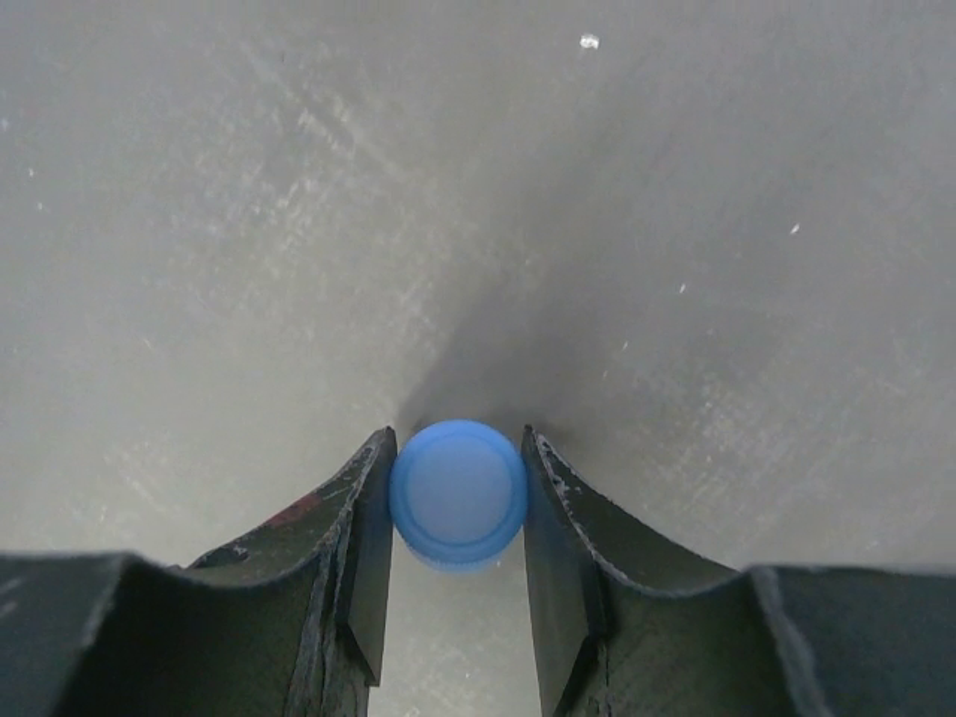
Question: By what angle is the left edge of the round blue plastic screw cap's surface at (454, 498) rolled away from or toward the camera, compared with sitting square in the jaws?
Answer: 1 degree toward

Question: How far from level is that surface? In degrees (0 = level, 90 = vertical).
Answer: 37 degrees

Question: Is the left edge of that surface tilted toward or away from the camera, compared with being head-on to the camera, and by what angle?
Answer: 0 degrees

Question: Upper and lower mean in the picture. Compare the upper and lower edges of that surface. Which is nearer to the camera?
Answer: lower

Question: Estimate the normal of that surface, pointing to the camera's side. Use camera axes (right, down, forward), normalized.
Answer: (0.03, -0.40, -0.92)

